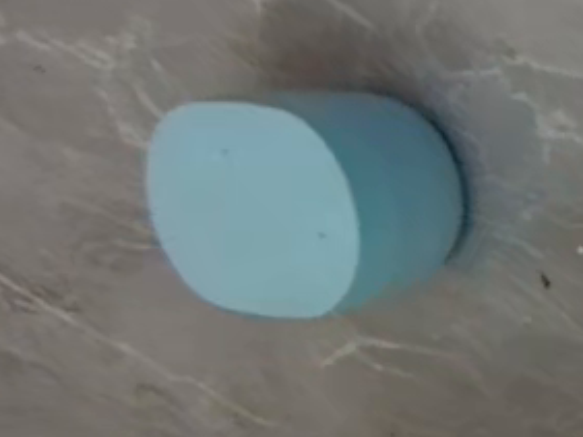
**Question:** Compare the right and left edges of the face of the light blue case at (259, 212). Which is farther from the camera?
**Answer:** Left.

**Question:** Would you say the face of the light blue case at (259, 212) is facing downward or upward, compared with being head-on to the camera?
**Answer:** Down.

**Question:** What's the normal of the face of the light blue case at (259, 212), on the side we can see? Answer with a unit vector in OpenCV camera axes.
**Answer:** x=-0.83, y=0.22, z=-0.51

